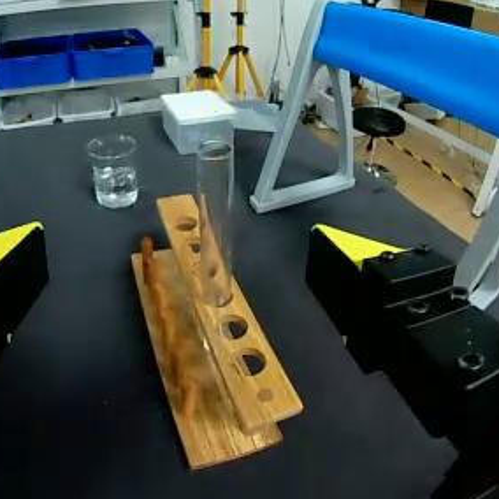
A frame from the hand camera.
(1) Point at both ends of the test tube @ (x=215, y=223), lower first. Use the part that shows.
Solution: (x=213, y=304) and (x=215, y=141)
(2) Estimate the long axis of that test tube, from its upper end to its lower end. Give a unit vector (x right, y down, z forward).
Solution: (-0.06, 0.69, 0.73)
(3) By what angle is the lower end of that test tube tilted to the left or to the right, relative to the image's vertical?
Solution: 1° left
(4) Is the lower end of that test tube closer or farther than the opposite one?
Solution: farther
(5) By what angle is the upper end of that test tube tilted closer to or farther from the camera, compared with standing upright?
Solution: 3° closer
